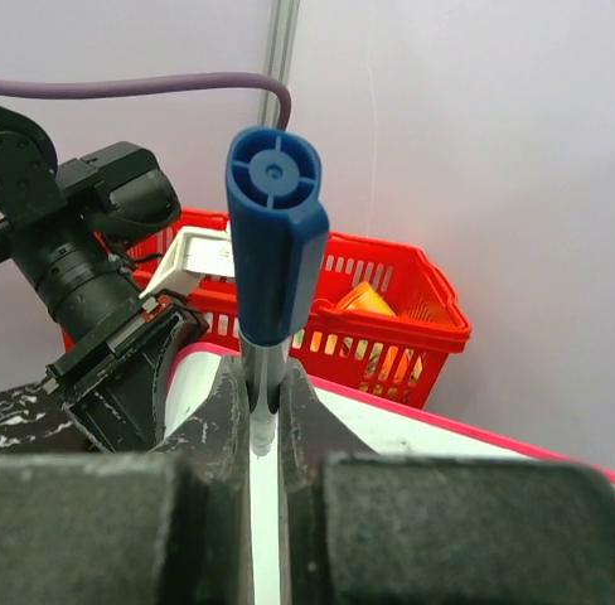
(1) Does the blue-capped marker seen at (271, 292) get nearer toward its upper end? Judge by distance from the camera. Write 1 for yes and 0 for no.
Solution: 1
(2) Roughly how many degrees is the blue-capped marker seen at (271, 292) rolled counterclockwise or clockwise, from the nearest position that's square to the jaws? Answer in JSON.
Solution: {"direction": "CW", "degrees": 3}
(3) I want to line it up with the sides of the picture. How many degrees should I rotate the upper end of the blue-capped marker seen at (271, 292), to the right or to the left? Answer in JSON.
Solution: {"turn": "left", "degrees": 4}
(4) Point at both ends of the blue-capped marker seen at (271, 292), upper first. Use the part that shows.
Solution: (282, 128) and (260, 454)
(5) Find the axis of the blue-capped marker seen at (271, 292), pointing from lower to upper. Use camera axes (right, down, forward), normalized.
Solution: (0.10, -0.49, -0.87)
